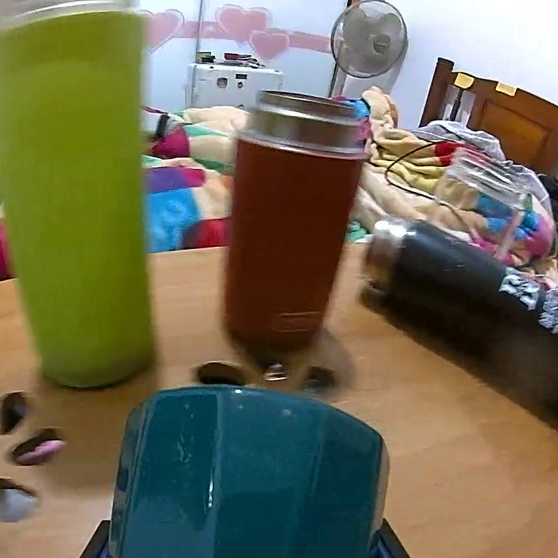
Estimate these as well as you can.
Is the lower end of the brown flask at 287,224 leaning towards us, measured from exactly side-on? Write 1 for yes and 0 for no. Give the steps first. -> Ends: lower 270,357; upper 302,94
Axis, upper to lower (right, down, forward): x=-0.11, y=0.87, z=0.48
Result: 0
